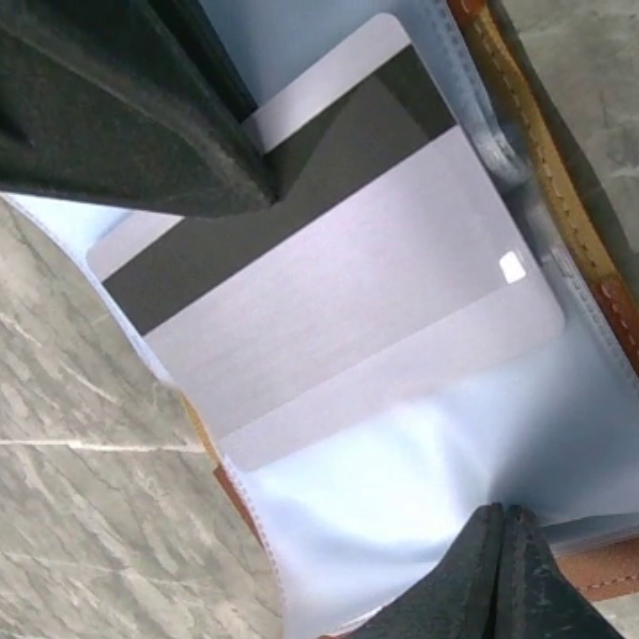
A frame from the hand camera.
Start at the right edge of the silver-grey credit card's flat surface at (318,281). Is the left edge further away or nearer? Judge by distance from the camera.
further away
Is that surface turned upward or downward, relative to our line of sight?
downward
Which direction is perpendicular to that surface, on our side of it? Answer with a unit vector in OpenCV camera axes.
[-0.50, 0.33, -0.80]
